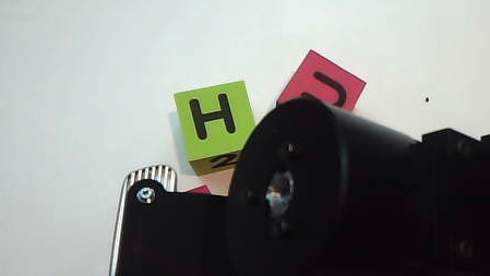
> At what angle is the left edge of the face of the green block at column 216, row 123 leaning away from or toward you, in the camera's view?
4° away.
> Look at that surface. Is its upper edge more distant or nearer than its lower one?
More distant.
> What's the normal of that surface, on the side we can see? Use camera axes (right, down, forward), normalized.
x=-0.02, y=-0.26, z=-0.97
